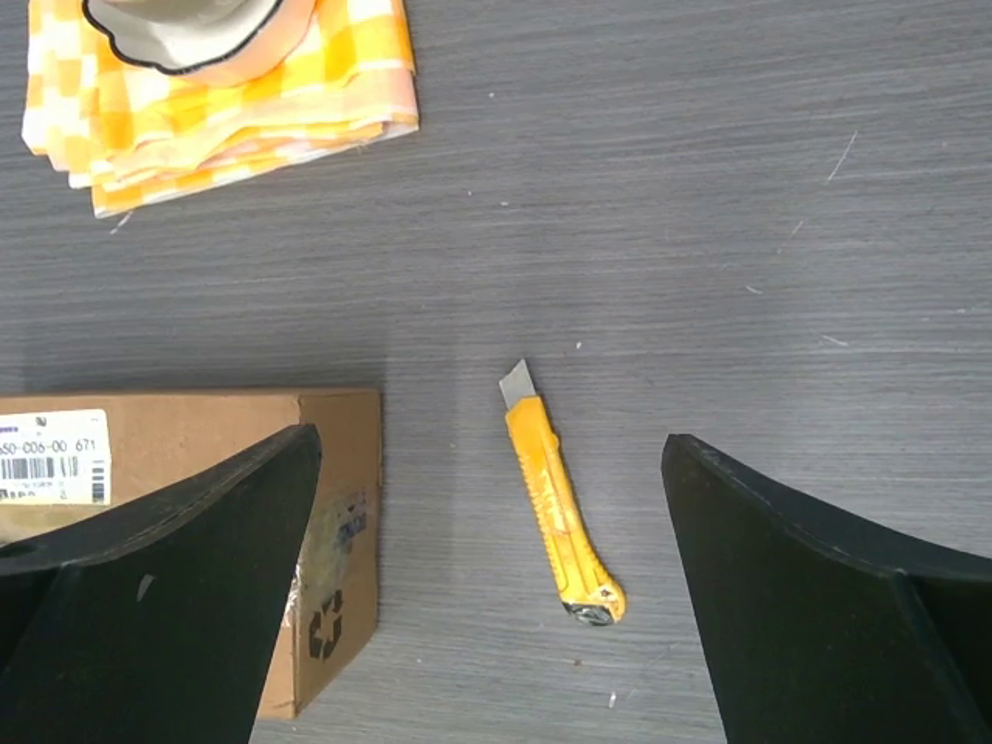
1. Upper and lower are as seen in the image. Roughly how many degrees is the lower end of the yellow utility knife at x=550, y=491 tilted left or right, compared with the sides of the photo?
19 degrees right
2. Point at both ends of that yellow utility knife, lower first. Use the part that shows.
x=597, y=628 and x=507, y=365
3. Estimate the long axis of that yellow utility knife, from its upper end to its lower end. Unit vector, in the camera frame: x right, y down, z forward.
x=0.32, y=0.94, z=-0.10
